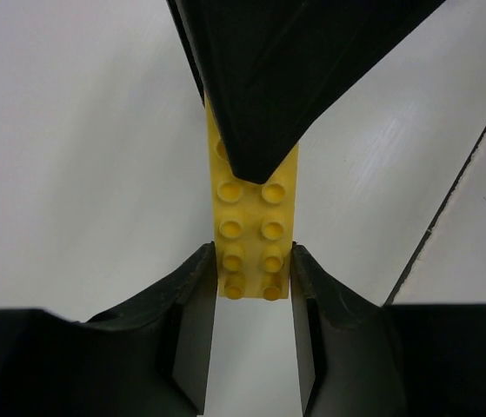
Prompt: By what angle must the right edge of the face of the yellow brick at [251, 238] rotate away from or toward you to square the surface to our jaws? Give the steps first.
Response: Normal (right, down, forward): (-0.11, 0.50, -0.86)
Line between the fingertips: (1.00, -0.01, -0.07)
Result: turn it away from me by 3°

